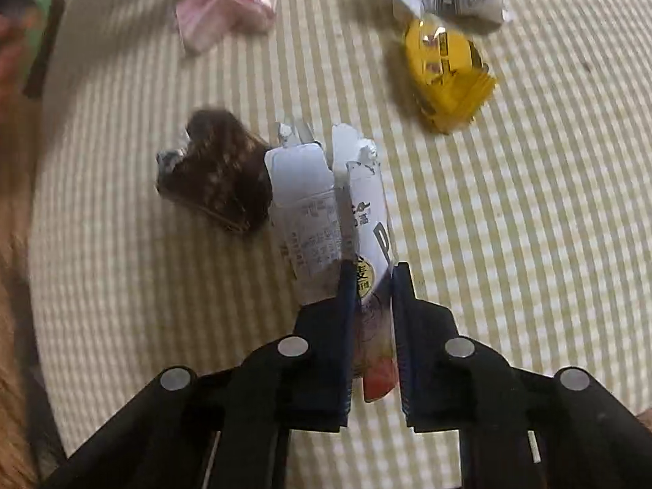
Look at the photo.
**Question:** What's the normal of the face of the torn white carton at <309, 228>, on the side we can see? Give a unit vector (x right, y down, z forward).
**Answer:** [-0.14, 0.18, -0.97]

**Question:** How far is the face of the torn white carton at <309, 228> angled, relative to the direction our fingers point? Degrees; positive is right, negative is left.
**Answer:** -2

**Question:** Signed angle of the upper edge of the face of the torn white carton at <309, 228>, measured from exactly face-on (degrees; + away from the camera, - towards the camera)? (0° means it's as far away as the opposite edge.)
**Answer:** -8

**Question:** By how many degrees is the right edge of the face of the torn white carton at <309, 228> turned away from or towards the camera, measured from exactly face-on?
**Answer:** 11° towards the camera

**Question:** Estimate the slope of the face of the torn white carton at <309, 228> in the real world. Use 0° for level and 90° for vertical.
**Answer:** 16°

